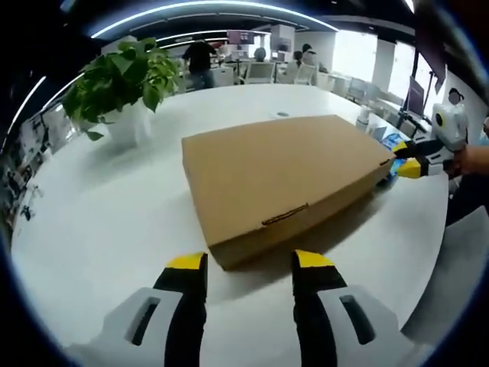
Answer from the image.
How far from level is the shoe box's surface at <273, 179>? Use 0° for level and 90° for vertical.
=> 1°.
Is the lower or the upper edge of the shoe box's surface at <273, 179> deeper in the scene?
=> The upper edge.
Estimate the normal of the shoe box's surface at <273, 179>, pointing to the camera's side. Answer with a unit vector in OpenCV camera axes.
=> (-0.02, -0.70, -0.71)
